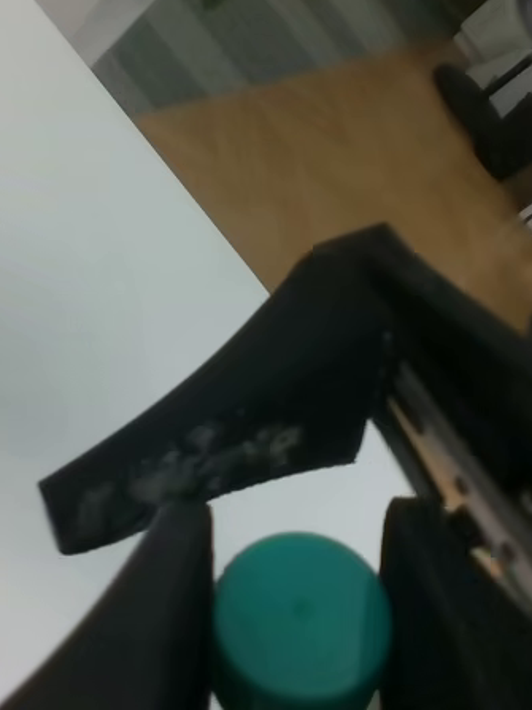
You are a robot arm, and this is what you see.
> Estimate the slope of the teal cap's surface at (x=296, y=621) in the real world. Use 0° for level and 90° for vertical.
39°
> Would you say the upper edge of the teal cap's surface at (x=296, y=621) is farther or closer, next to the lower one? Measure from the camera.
Farther
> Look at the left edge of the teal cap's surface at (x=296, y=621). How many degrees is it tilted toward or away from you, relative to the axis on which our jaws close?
3° toward
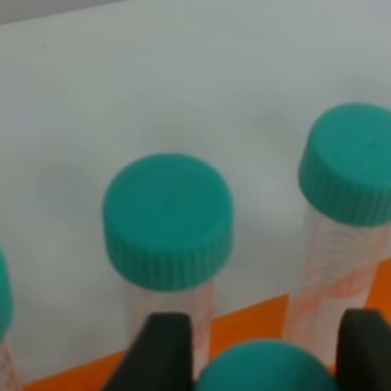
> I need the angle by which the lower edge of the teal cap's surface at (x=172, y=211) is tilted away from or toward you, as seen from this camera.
37° toward
